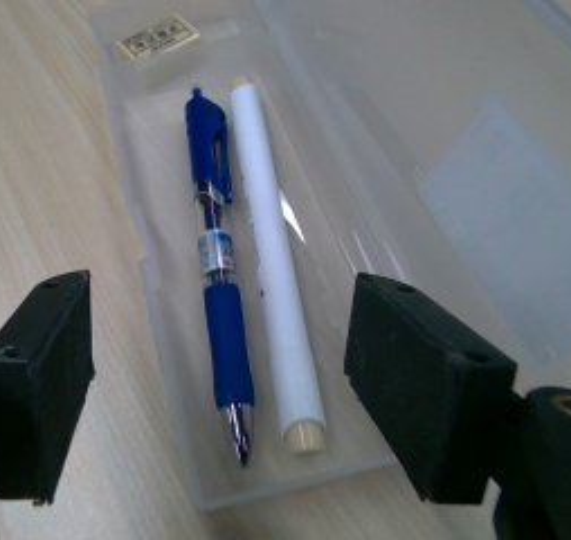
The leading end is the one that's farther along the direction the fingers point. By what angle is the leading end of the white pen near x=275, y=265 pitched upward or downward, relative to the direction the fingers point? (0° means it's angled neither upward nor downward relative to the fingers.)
up by 43 degrees
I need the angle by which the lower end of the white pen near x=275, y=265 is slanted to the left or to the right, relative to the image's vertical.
right by 11 degrees
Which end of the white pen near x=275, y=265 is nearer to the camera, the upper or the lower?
lower
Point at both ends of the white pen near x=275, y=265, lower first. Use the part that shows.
x=310, y=451 and x=240, y=83
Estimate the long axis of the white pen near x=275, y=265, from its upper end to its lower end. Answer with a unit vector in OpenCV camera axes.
(0.17, 0.87, -0.46)
